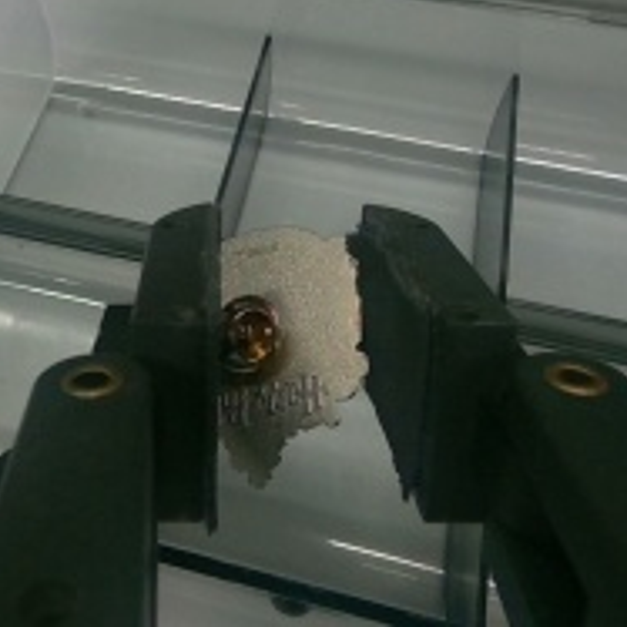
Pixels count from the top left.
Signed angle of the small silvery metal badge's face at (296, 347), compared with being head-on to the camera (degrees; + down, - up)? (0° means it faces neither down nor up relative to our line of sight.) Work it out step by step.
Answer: Normal (right, down, forward): x=0.09, y=-0.26, z=-0.96
Result: -13
